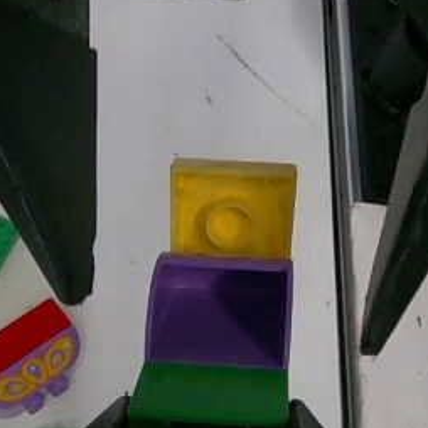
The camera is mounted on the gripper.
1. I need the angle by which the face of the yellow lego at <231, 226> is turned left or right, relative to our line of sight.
6° left
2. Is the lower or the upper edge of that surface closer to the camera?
upper
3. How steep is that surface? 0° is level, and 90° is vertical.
43°
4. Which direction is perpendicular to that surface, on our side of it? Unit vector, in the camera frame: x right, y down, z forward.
(-0.13, 0.16, -0.98)
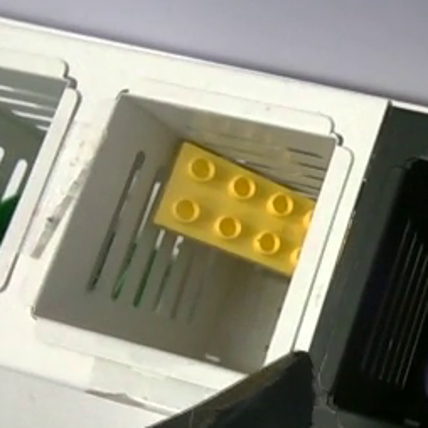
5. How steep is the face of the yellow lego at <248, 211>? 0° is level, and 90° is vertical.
43°
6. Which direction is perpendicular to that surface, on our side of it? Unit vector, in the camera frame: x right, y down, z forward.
(0.27, -0.11, -0.96)
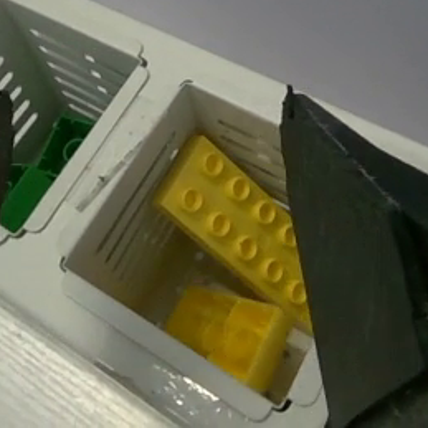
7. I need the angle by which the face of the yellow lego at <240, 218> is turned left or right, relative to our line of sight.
34° right
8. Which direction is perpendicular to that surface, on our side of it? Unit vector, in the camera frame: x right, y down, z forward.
(0.52, 0.07, -0.85)
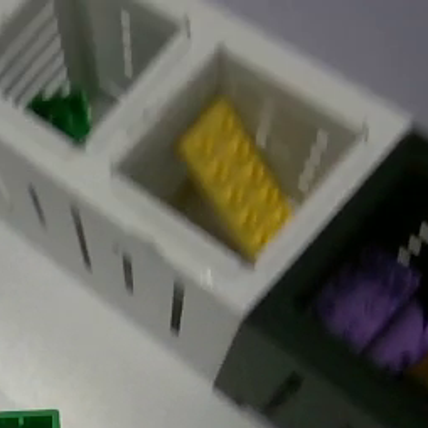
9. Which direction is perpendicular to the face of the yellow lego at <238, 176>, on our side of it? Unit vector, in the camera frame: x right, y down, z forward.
(0.54, 0.08, -0.84)
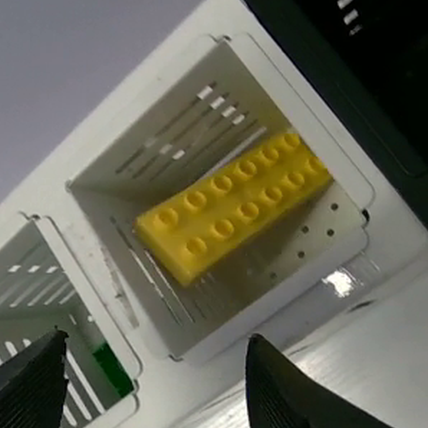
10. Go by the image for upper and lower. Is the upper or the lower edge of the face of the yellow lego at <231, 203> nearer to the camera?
lower
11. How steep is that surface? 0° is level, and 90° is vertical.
45°
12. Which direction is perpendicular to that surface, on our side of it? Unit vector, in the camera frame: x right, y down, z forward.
(0.31, -0.47, -0.83)
